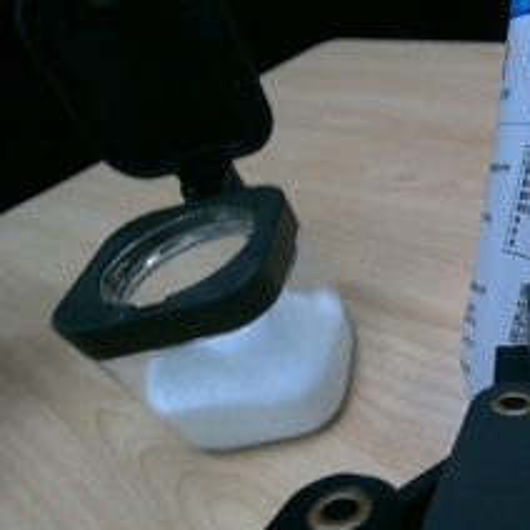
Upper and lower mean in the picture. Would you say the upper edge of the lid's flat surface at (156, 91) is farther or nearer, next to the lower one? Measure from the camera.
Nearer
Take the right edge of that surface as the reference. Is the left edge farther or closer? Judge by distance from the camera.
Farther
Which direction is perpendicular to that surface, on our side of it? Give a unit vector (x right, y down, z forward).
[-0.10, 0.55, -0.83]
